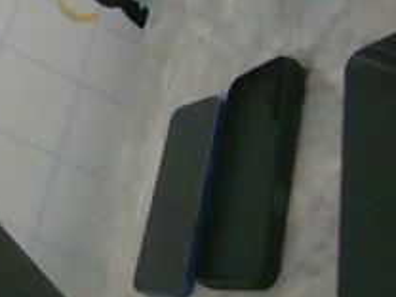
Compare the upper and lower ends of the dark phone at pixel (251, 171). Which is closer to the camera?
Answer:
lower
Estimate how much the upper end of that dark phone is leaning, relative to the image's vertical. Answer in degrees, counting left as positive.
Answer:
-10
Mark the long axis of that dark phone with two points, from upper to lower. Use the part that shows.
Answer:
(272, 54) and (229, 294)
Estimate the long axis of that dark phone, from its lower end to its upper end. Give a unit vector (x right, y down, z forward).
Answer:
(0.23, -0.91, 0.35)
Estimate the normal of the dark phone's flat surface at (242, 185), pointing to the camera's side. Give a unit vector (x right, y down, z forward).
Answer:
(-0.84, -0.37, -0.41)
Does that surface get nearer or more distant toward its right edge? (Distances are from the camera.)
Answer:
nearer
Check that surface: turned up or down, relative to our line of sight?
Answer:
up
